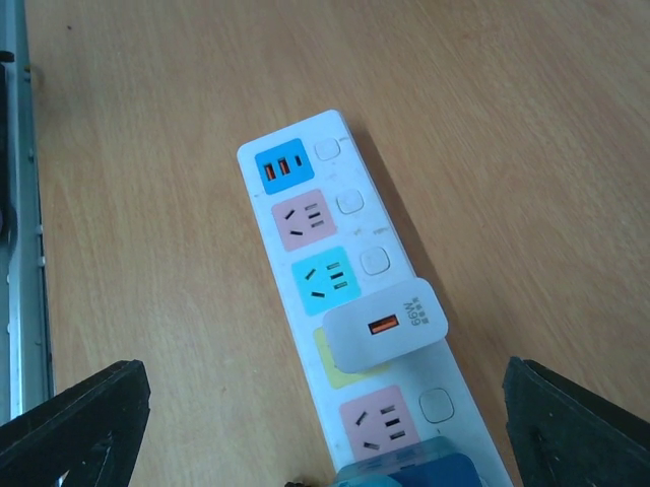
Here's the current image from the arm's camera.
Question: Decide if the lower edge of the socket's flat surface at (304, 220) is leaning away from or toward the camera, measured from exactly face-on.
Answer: toward the camera

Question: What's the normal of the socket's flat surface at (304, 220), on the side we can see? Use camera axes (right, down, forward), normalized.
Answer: (-0.16, -0.33, -0.93)

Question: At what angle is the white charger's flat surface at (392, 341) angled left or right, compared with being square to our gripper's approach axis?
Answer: left by 14 degrees

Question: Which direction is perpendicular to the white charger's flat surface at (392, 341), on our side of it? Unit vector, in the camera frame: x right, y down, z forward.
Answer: (-0.18, -0.31, -0.93)

